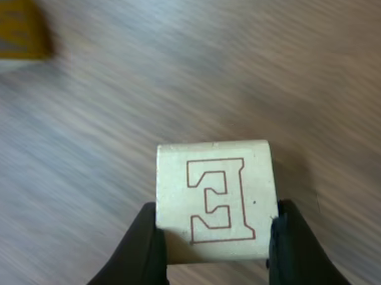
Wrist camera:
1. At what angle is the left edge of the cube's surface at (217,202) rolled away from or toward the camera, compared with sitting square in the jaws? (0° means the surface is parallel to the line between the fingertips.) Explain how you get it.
Normal (right, down, forward): [-0.13, -0.23, -0.96]
Line between the fingertips: [1.00, 0.02, -0.09]
Result: 3° away from the camera
